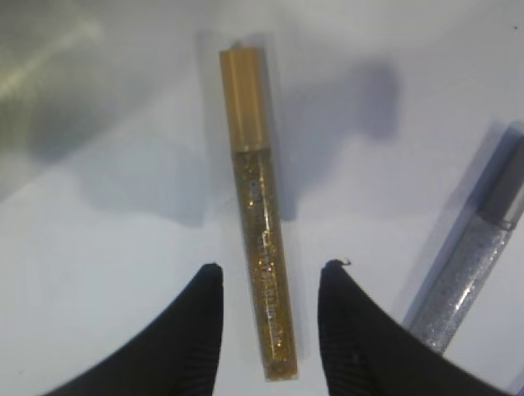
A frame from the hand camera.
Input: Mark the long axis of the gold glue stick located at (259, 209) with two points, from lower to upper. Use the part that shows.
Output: (283, 380) and (236, 48)
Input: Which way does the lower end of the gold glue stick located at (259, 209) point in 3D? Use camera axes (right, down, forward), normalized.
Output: (0.13, 0.94, 0.30)
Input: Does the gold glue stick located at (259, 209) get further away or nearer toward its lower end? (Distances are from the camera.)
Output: Further away.
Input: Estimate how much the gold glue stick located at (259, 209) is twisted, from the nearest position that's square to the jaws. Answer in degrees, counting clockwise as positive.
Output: -8
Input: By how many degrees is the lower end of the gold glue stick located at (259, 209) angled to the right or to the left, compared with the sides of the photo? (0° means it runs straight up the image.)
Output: To the right by 8 degrees.
